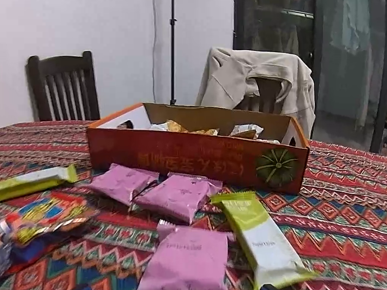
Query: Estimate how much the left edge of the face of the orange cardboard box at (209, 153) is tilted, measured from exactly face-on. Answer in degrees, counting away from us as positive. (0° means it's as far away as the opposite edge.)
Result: 11
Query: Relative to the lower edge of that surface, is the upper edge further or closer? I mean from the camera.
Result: closer
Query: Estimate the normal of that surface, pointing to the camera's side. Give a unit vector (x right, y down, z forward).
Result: (-0.23, 0.36, -0.91)
